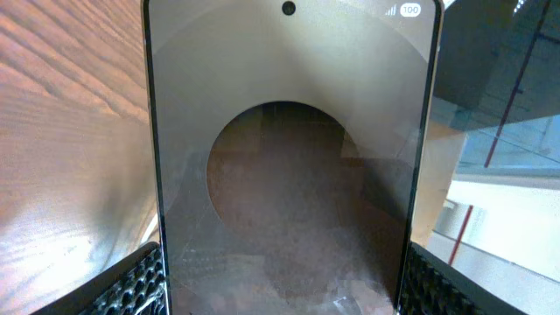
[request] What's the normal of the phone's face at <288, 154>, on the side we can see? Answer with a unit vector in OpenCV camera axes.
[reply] [-0.02, 0.24, -0.97]
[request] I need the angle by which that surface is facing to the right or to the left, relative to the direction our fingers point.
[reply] 0°.
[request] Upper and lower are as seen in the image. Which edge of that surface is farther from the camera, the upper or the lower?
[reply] The lower edge.
